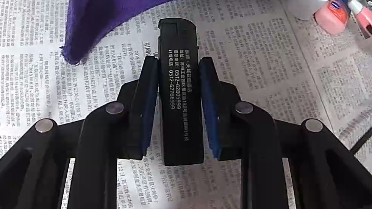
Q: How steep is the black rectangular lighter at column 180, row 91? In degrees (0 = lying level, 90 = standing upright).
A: 4°
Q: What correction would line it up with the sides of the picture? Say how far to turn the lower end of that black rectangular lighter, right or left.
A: turn it 4° left
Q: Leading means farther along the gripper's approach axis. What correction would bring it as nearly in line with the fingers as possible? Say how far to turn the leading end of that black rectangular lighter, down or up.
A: turn it 47° down
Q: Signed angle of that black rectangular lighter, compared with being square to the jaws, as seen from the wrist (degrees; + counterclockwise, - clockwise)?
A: 5
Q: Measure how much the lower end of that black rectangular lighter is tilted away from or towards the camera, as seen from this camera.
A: 6° towards
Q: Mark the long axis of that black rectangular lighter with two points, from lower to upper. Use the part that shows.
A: column 185, row 164 and column 176, row 17
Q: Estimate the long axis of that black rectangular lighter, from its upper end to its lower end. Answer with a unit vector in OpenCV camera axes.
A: [0.07, 1.00, -0.04]
